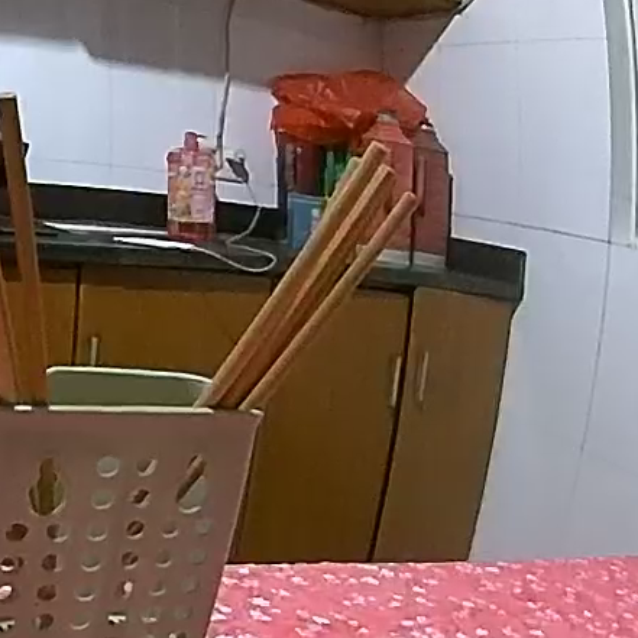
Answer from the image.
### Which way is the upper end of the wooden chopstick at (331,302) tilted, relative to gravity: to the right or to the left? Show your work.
Ends: upper (412,194); lower (245,409)
Axis, lower to upper (right, down, forward): [0.65, -0.75, -0.12]
Up: [0.15, -0.98, -0.09]
Result: to the right

